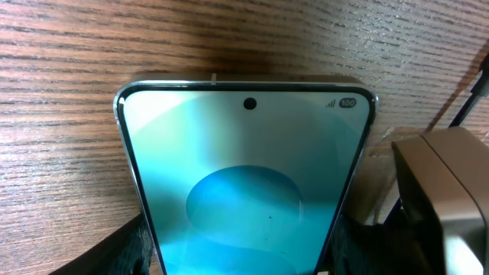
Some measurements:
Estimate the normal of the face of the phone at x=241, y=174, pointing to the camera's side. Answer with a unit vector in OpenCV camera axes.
x=0.06, y=0.53, z=-0.85
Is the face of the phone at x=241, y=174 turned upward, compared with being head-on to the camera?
no
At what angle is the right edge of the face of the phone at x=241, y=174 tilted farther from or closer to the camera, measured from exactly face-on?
4° farther from the camera
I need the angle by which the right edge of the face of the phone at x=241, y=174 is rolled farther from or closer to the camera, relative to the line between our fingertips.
4° farther from the camera
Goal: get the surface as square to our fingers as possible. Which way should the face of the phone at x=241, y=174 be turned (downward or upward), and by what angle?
turn it 6° upward
